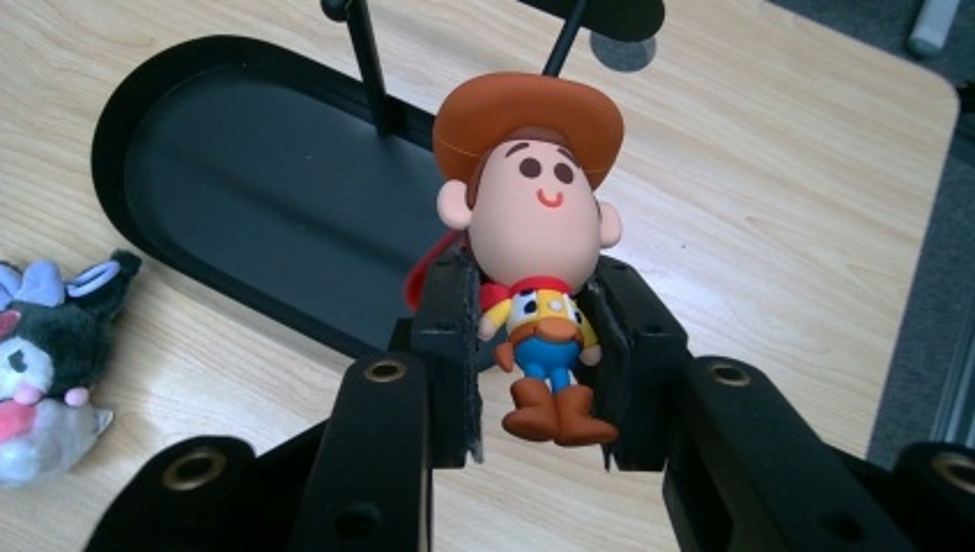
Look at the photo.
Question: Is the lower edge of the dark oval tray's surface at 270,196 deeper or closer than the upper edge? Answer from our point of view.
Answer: Closer

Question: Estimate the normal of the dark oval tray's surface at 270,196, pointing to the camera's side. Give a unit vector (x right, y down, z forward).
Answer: (0.05, -0.18, -0.98)

